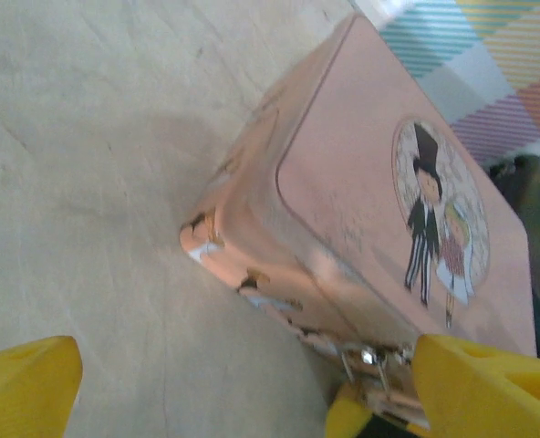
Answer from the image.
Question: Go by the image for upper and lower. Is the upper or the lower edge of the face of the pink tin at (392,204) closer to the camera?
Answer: the lower edge

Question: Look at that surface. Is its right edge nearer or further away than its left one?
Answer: further away

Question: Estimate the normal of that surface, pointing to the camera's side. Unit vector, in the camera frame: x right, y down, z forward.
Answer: [0.63, -0.27, -0.73]

